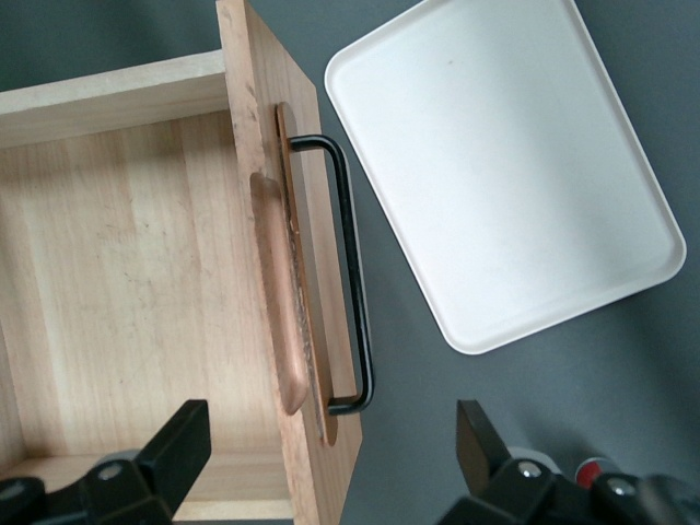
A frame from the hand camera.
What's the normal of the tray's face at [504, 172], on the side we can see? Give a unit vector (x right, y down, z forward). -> [-0.18, 0.11, -0.98]
